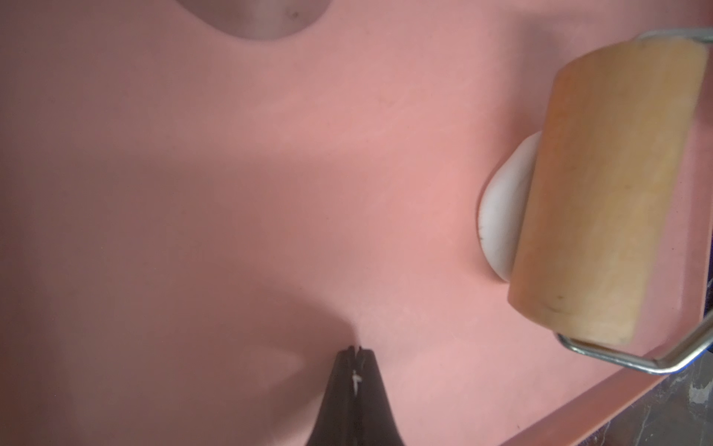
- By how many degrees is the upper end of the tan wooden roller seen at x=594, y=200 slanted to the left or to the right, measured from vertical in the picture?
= 8° to the right
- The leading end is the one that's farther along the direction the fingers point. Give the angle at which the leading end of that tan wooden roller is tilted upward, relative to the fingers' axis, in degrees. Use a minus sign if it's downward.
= 69
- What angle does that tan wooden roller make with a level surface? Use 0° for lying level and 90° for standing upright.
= 0°
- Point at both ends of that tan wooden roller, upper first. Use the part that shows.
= x=617, y=44 and x=574, y=338
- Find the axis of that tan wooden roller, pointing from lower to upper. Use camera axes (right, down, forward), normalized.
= x=0.06, y=-0.99, z=-0.11
